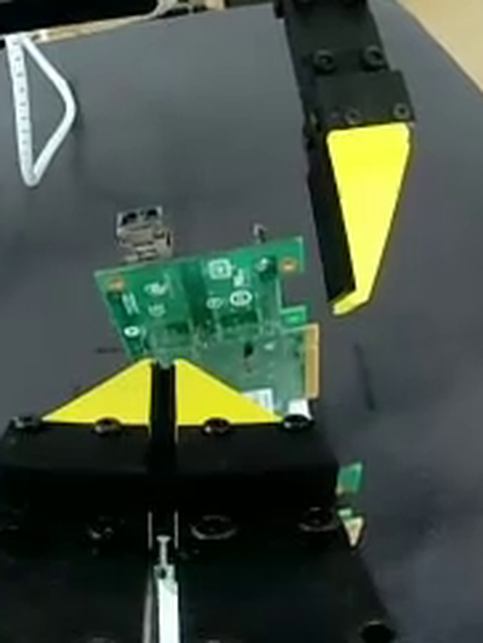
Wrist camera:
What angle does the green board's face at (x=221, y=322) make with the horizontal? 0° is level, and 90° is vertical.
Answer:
86 degrees
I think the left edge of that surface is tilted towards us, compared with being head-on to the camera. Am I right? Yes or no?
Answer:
Yes
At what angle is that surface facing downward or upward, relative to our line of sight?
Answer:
48 degrees down
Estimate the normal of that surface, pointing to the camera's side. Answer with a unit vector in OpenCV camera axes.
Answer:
(0.17, 0.73, -0.66)
